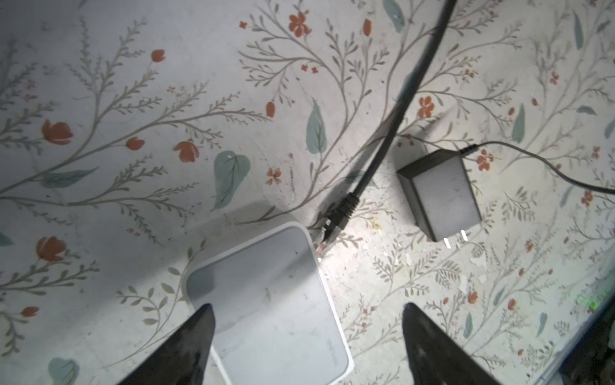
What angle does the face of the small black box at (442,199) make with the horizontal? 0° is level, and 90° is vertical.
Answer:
18°
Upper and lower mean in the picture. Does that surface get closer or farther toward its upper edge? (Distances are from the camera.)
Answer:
closer
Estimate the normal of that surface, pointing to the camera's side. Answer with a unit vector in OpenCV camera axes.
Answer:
[0.01, 0.22, -0.98]
